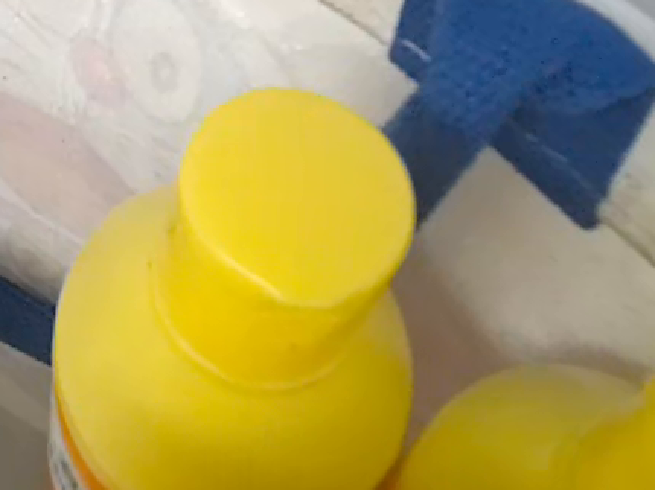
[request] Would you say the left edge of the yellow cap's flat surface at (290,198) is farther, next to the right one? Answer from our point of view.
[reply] No.
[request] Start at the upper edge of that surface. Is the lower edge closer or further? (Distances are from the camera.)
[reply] Closer.
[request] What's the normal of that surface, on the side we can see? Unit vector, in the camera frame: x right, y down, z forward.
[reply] [0.24, -0.43, -0.87]
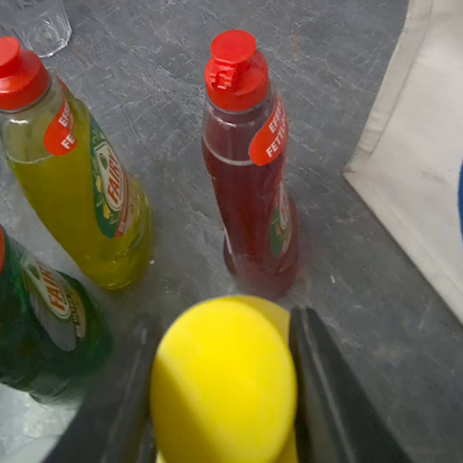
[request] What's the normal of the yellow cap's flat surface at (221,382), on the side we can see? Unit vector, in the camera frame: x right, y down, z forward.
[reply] [-0.09, -0.35, -0.93]
